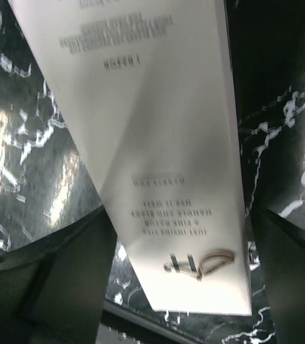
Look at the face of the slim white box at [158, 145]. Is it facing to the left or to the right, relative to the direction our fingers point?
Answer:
left
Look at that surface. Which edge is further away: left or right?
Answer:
left
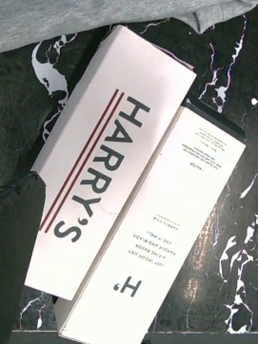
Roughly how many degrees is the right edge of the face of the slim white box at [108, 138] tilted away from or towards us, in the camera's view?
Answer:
away by 11 degrees
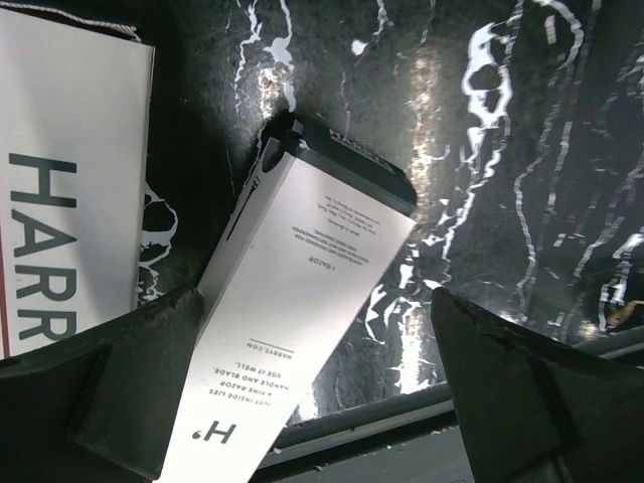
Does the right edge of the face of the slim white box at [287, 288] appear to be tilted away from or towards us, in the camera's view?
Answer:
away
